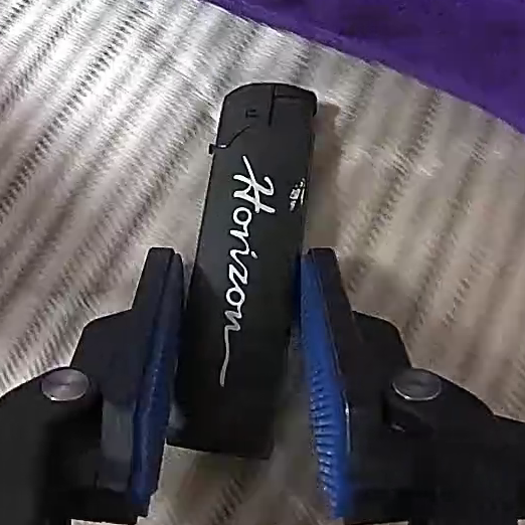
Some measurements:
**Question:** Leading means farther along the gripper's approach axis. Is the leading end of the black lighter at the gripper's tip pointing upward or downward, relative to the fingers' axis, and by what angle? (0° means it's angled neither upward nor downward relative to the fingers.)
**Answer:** 47° up

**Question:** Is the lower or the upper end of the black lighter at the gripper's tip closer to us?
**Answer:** lower

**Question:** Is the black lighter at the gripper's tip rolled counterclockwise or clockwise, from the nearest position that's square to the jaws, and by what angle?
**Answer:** 11° CW

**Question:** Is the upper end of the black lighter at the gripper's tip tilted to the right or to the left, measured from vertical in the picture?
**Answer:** right

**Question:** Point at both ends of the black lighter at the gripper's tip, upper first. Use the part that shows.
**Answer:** x=270, y=81 and x=216, y=454

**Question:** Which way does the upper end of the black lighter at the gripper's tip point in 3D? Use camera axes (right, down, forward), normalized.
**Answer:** (0.13, -0.96, 0.24)

